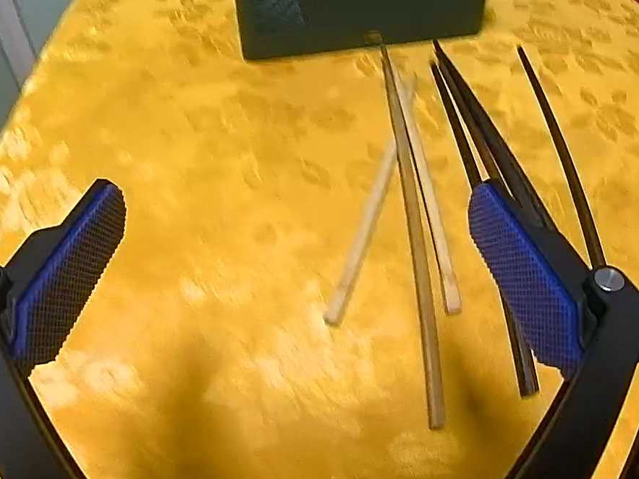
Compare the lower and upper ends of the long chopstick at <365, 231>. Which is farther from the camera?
the upper end
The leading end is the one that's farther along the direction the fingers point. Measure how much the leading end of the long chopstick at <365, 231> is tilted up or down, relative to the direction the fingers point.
21° up
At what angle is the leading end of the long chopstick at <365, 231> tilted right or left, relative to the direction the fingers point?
23° right
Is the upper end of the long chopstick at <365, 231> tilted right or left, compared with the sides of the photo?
right
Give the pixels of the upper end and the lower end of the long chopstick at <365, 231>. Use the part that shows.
<395, 135> and <330, 325>
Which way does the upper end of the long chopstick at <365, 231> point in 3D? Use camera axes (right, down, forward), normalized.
(0.33, -0.80, 0.51)
